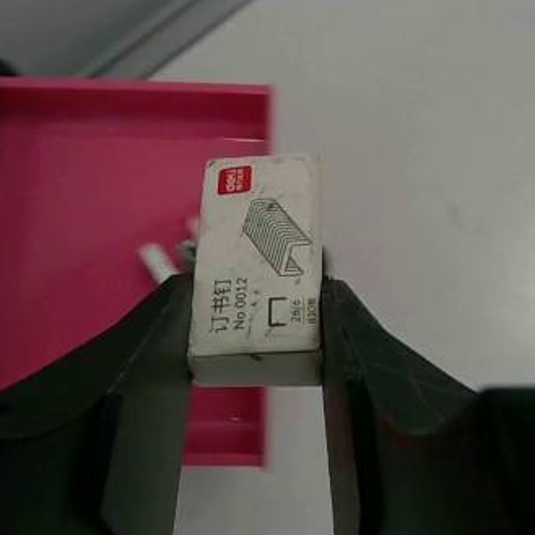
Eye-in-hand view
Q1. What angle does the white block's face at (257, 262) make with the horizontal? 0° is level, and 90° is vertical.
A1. 17 degrees

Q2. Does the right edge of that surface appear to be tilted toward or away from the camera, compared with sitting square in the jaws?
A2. toward the camera

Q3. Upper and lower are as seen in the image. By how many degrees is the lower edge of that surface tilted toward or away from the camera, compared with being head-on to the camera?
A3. 28 degrees toward the camera

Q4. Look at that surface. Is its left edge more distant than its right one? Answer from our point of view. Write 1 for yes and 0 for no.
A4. 1

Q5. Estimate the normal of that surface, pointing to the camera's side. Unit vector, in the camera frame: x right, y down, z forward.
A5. (-0.29, -0.44, -0.85)

